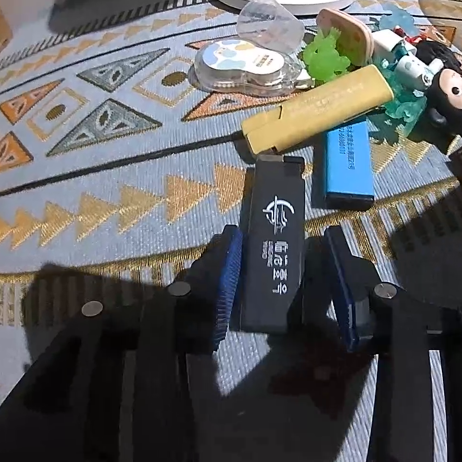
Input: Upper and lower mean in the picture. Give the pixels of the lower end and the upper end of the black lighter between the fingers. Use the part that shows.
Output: column 264, row 334 and column 283, row 154
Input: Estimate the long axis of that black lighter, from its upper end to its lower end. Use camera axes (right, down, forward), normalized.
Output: [-0.16, 0.95, -0.28]
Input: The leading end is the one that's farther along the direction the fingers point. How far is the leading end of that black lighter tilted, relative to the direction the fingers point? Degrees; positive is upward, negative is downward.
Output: 43
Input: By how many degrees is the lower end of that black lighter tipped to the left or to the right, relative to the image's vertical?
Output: 6 degrees to the left.
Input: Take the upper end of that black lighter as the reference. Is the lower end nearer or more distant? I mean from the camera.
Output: Nearer.
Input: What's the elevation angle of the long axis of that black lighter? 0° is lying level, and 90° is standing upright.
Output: 4 degrees.
